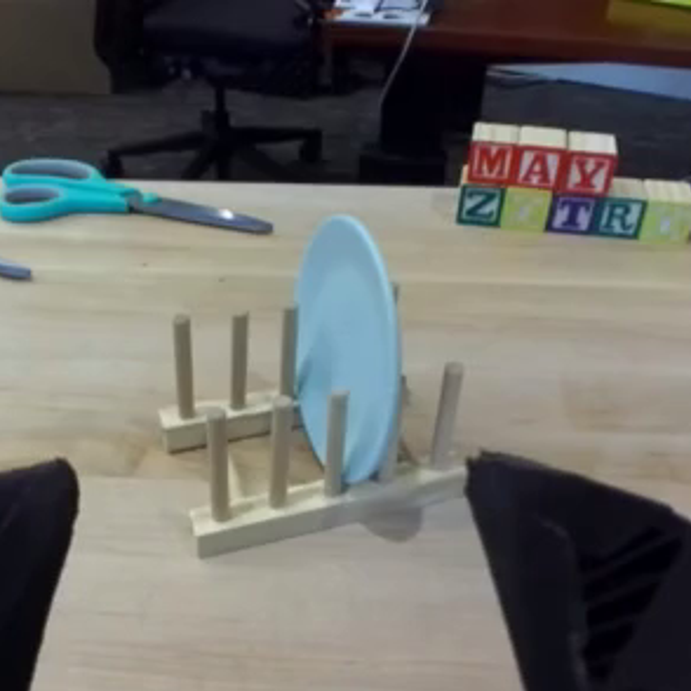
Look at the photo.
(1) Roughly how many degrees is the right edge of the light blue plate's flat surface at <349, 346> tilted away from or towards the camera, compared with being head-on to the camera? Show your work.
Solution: Normal (right, down, forward): [-0.93, 0.06, -0.35]
Result: towards by 69°
